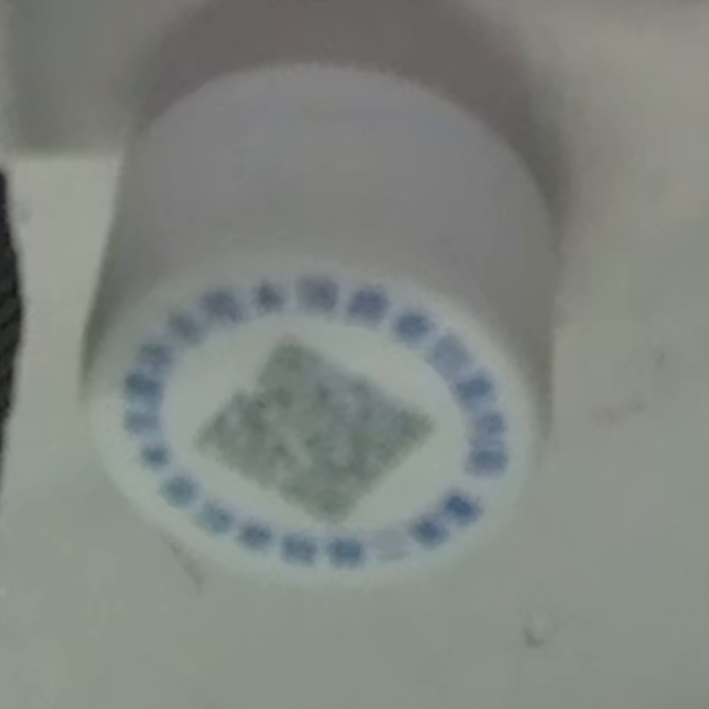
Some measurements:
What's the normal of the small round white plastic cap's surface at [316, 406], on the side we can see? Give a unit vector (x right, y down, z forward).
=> [-0.07, 0.77, -0.64]
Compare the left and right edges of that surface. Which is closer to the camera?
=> Right.
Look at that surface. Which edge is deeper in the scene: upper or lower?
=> Lower.
